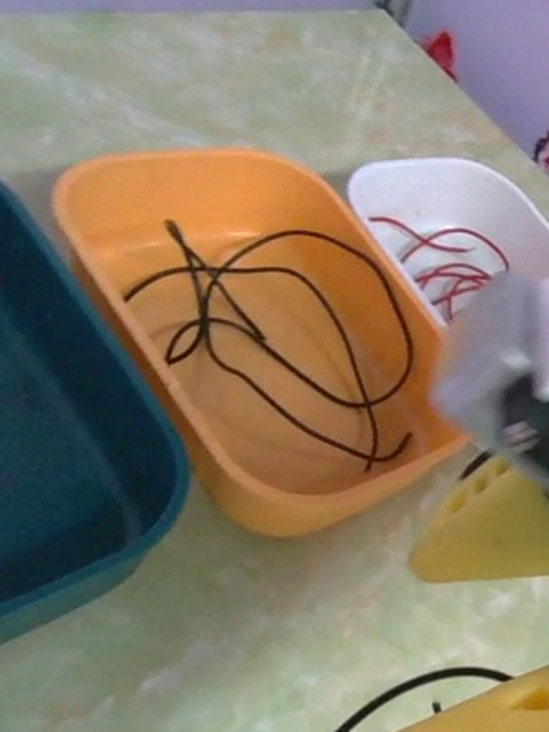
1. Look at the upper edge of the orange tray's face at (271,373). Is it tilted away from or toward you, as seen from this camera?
Away
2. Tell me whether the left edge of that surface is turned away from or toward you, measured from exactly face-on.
Toward
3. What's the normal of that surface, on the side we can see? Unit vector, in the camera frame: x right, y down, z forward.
(0.20, -0.59, -0.78)
